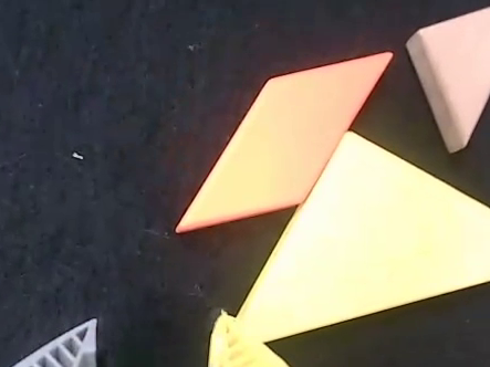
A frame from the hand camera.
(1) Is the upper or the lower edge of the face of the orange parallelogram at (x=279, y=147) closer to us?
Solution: lower
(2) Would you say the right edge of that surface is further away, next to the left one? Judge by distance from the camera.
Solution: yep
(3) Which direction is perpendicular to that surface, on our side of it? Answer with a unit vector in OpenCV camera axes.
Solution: [0.22, -0.22, -0.95]
